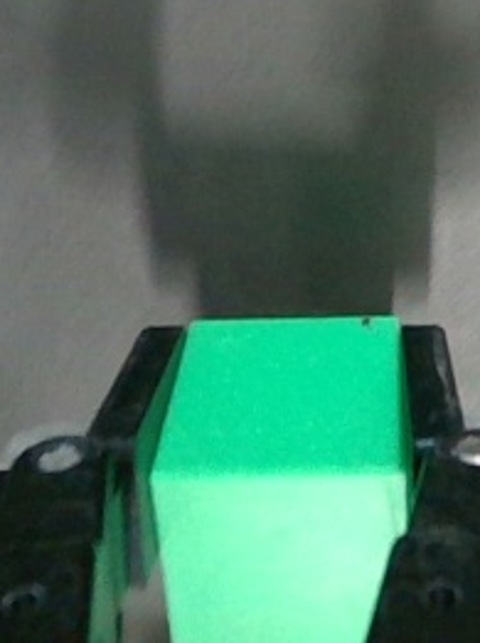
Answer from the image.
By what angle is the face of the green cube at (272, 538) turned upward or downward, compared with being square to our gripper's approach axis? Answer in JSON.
{"direction": "down", "degrees": 12}
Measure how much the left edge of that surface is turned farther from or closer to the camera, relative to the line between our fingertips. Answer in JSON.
{"direction": "closer", "degrees": 1}
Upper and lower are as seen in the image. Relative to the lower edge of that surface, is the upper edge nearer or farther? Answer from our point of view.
Nearer.
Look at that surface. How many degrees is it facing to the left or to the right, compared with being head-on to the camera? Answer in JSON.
{"direction": "left", "degrees": 4}
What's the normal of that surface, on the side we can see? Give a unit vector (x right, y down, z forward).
(-0.09, 0.53, -0.85)
